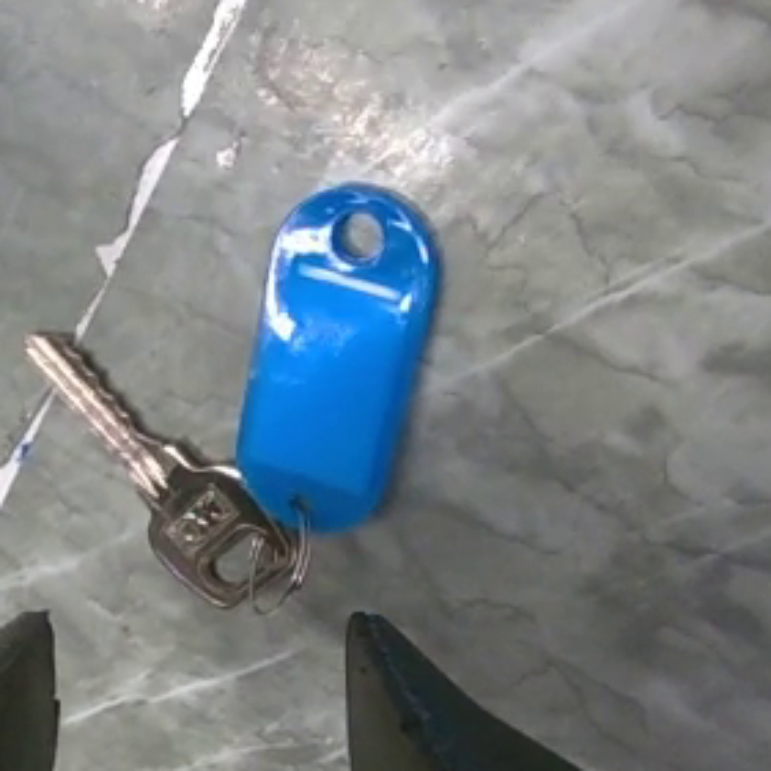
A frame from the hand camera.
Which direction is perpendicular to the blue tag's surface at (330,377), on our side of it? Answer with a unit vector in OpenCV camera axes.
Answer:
x=-0.25, y=0.27, z=-0.93
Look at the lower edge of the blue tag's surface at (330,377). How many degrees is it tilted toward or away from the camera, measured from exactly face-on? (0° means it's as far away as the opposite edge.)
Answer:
16 deg away
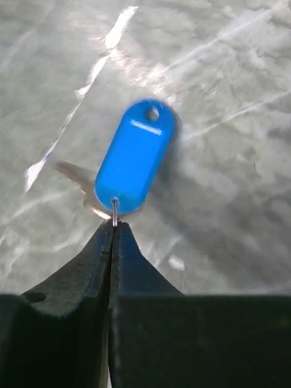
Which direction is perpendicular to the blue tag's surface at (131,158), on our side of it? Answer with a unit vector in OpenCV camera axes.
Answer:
x=-0.06, y=0.03, z=-1.00
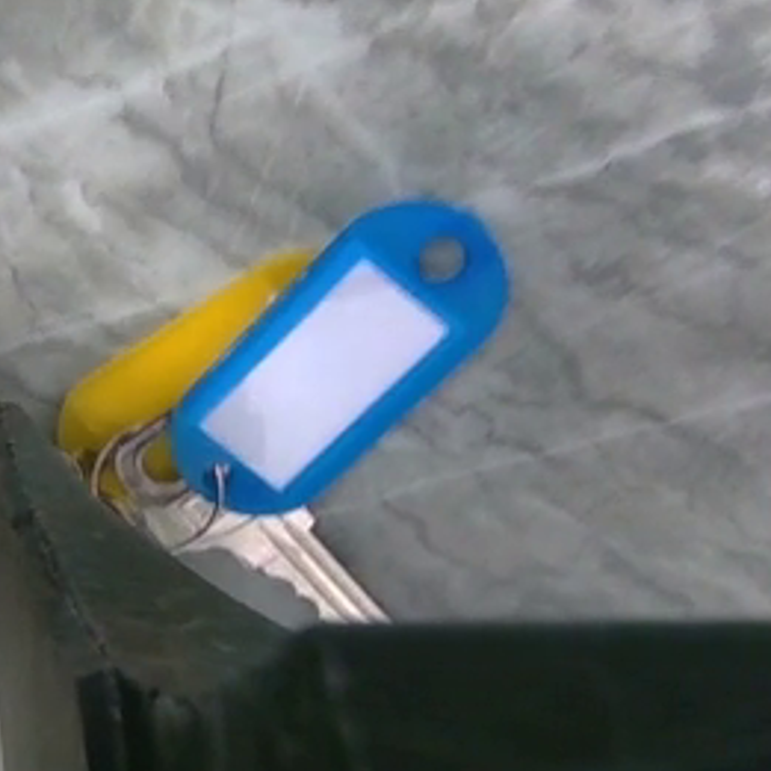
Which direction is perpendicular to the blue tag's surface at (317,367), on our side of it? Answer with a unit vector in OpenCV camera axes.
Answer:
x=0.16, y=0.37, z=-0.92
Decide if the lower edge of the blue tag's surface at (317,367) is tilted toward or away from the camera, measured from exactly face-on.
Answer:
away
